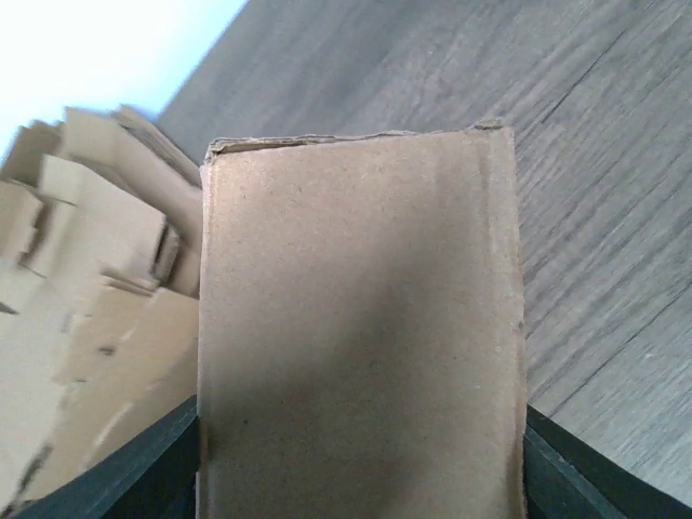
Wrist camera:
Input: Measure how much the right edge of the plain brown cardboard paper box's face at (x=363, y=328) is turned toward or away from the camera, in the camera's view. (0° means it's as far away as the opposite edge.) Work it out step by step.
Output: Normal (right, down, forward): [-0.11, -0.08, -0.99]
Result: 4 degrees toward the camera
